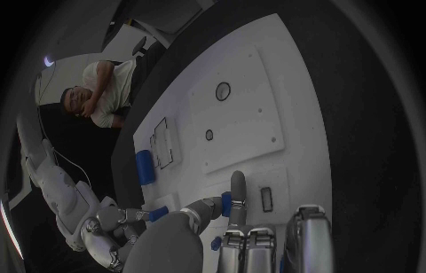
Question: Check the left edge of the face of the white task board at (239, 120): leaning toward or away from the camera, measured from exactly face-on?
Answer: Away from the camera.

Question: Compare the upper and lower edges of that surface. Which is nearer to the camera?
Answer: The lower edge.

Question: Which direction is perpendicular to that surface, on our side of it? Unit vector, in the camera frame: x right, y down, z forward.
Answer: [-0.55, -0.15, -0.82]

